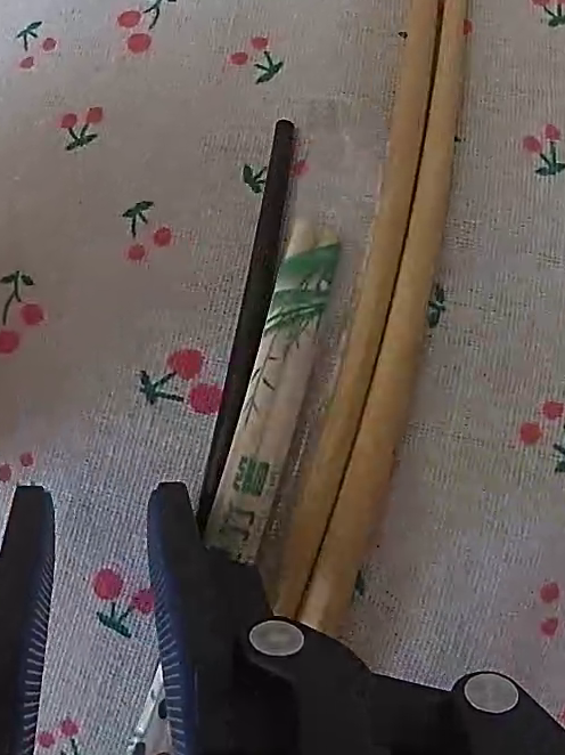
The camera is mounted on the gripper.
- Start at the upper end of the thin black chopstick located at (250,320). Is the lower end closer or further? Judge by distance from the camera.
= closer
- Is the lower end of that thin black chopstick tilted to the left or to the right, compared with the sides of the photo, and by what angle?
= left by 12 degrees
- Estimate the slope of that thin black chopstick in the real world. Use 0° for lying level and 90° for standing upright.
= 1 degree
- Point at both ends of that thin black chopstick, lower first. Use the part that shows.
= (202,519) and (289,120)
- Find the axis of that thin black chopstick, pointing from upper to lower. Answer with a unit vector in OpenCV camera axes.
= [-0.21, 0.97, -0.14]
